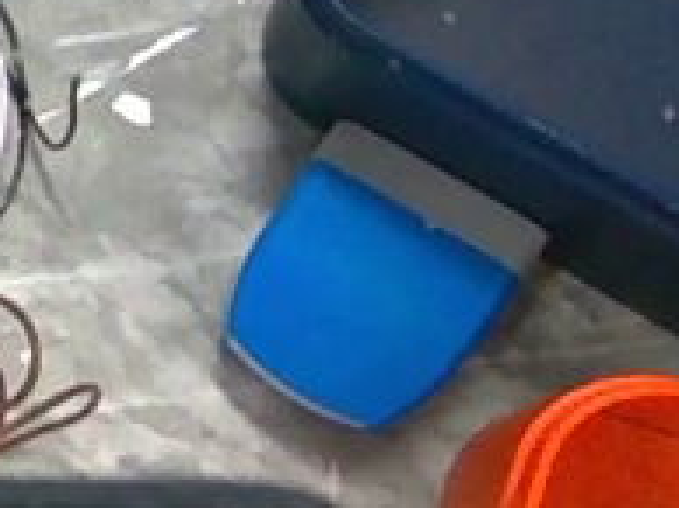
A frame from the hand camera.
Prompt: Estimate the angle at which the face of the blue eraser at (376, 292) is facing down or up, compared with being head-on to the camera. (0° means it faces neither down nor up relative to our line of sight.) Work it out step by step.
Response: Normal (right, down, forward): [0.12, -0.16, -0.98]
Result: 8° up.

